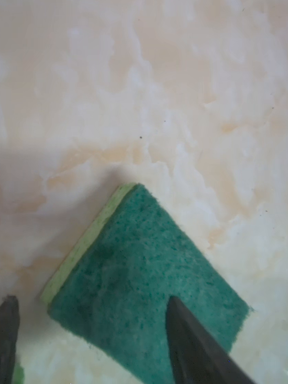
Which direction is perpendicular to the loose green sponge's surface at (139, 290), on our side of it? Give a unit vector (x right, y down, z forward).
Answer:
x=0.59, y=0.05, z=-0.80
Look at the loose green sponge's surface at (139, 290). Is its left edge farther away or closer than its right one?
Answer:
Closer
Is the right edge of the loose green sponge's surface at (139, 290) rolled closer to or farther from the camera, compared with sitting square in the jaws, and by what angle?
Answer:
Farther from the camera by 22 deg
